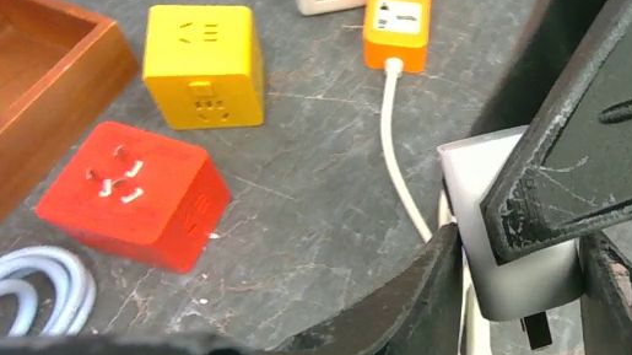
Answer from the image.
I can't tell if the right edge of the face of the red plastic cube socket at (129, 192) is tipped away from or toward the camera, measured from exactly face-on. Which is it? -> Toward the camera
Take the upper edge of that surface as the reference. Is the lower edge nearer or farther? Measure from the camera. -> Nearer
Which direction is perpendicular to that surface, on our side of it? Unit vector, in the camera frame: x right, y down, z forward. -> (-0.10, -0.43, -0.90)
